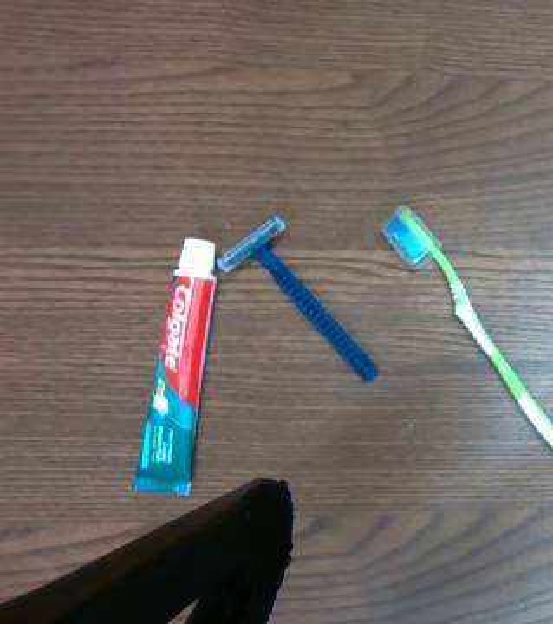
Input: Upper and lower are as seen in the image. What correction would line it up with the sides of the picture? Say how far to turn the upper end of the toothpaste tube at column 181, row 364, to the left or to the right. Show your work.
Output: Ends: upper column 200, row 240; lower column 160, row 495
Result: Turn it 9 deg left.
